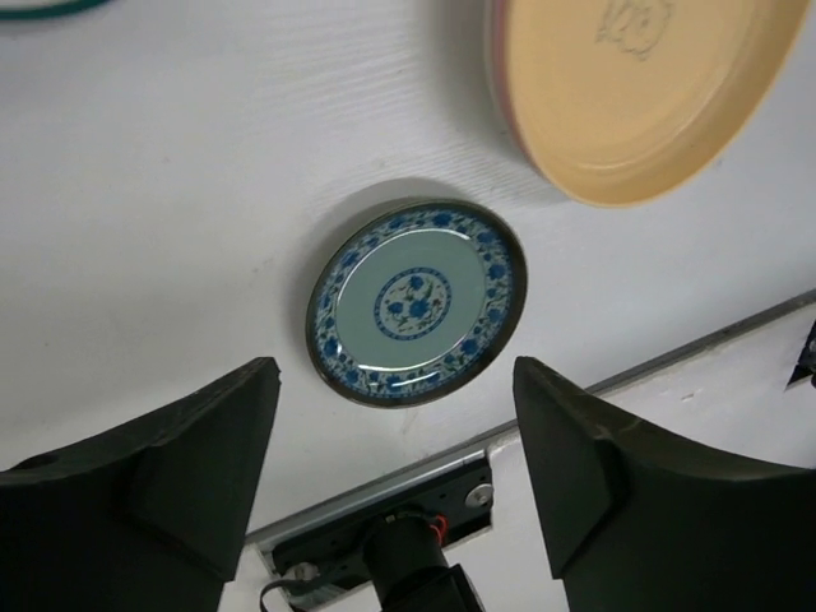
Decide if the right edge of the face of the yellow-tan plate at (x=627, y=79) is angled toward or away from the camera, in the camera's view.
away

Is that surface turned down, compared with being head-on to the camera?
yes

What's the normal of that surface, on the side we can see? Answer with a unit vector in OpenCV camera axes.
[0.40, 0.48, -0.78]

